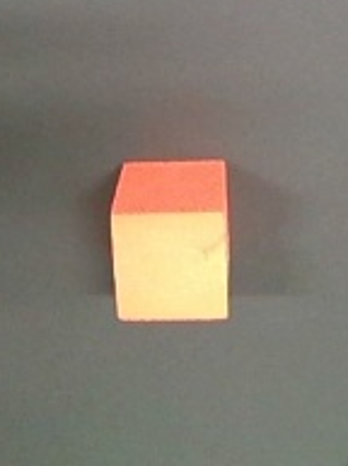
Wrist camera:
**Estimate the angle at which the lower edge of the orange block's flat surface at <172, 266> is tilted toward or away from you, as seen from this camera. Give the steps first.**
Normal (right, down, forward): (-0.04, 0.45, -0.89)
Result: Away by 28 degrees.

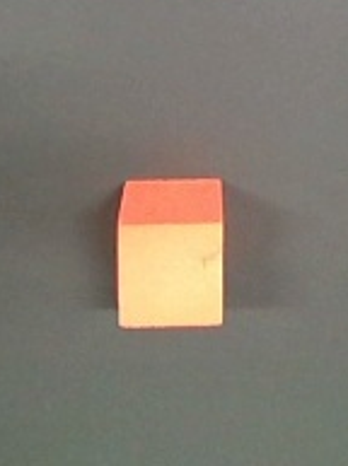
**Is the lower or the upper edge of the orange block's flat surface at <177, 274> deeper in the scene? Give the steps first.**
Normal (right, down, forward): (0.00, 0.40, -0.92)
Result: Lower.

